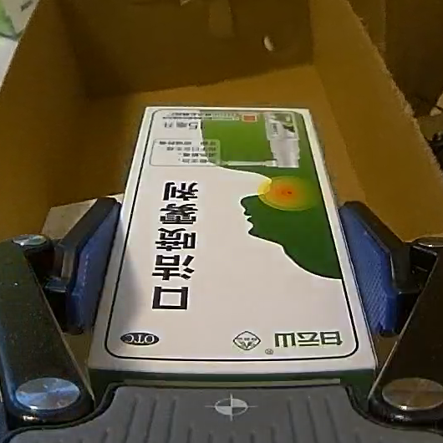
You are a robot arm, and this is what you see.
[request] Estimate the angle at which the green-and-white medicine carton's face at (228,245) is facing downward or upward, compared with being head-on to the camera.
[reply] 44° upward.
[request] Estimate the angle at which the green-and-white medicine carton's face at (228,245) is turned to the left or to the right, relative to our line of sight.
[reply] 0°.
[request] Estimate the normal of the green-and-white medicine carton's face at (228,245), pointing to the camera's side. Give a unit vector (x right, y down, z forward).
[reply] x=-0.01, y=-0.73, z=-0.69
